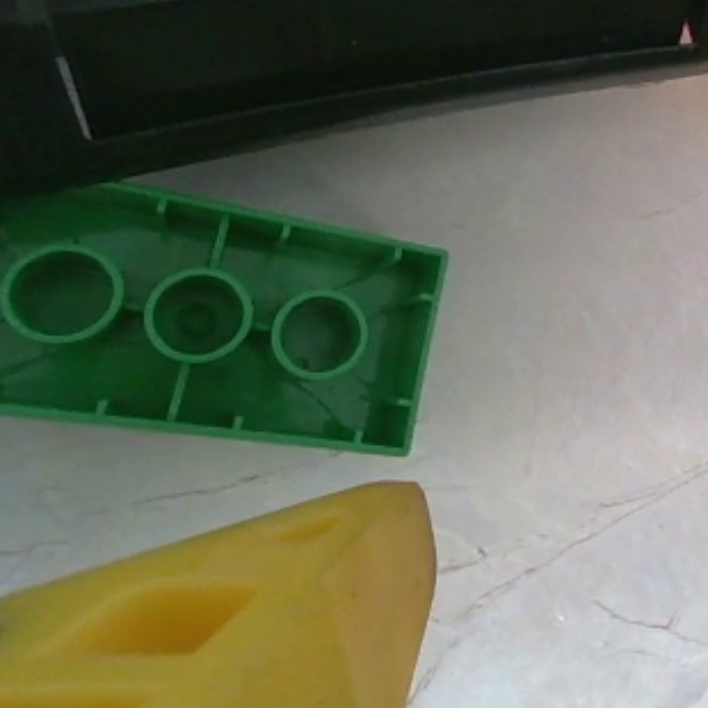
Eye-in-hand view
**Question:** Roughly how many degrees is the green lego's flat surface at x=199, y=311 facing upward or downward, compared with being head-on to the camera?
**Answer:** up by 3 degrees

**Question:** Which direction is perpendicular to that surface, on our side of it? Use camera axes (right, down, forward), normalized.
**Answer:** [0.12, 0.00, -0.99]

